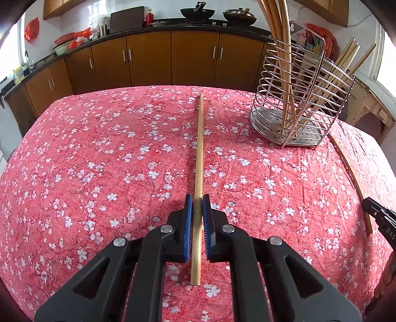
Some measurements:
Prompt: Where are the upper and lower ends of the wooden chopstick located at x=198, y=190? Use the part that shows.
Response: x=201, y=93 and x=195, y=285

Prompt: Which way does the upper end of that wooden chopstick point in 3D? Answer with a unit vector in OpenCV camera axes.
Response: x=0.03, y=-0.77, z=0.64

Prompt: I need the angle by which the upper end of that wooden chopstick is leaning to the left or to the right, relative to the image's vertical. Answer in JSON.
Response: {"direction": "right", "degrees": 2}

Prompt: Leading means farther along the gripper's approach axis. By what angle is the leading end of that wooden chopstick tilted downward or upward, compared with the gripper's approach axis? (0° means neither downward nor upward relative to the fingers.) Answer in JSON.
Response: {"direction": "up", "degrees": 35}

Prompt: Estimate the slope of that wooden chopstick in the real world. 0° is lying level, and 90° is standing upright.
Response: 0 deg

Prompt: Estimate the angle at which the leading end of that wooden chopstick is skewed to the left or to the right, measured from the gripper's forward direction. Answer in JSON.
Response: {"direction": "right", "degrees": 3}

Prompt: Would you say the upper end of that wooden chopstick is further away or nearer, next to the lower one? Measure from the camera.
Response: further away

